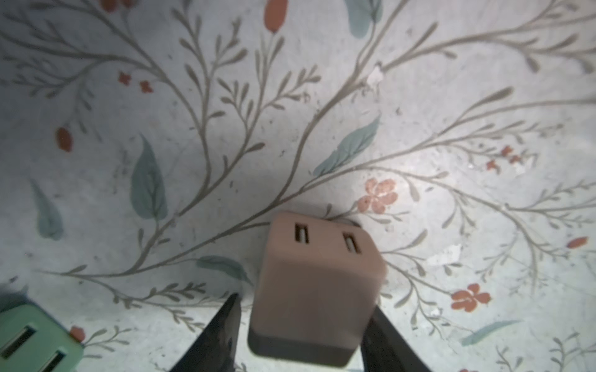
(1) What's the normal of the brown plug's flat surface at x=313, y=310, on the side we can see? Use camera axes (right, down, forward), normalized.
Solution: [0.02, 0.32, -0.95]
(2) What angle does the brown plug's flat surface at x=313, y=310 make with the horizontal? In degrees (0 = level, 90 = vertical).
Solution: 4°
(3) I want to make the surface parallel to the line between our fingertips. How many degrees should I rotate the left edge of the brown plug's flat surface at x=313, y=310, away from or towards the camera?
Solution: 0°
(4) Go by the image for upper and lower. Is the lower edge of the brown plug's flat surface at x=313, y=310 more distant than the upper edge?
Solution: Yes
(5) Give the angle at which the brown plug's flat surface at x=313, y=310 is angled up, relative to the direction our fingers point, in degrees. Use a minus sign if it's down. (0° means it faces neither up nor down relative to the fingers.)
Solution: 8
